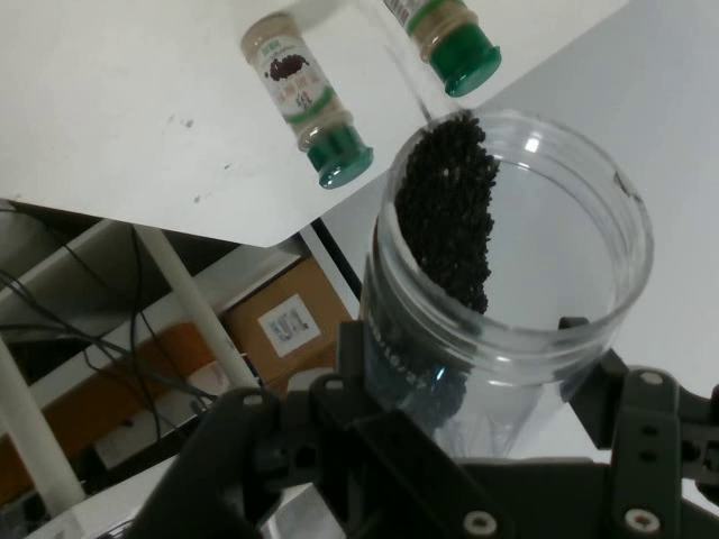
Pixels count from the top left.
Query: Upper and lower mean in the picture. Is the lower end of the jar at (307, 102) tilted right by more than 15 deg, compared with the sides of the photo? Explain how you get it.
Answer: Ends: lower (351, 180); upper (261, 19)
Result: yes
